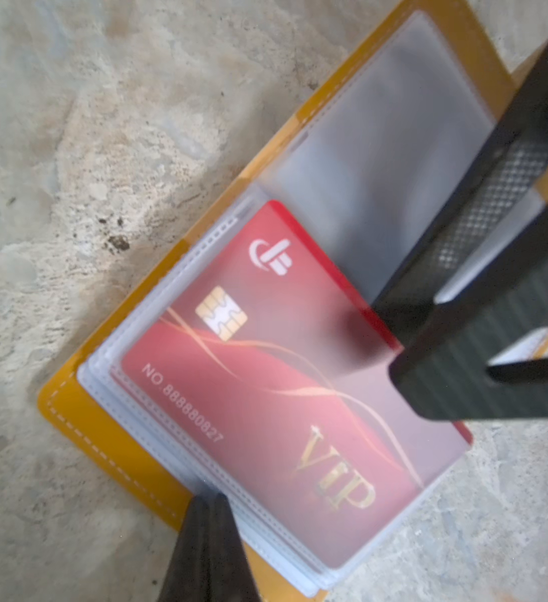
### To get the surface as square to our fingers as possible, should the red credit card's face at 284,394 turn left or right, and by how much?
Turn it 4 degrees left

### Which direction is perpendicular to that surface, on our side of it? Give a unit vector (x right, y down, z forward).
x=0.27, y=0.03, z=-0.96

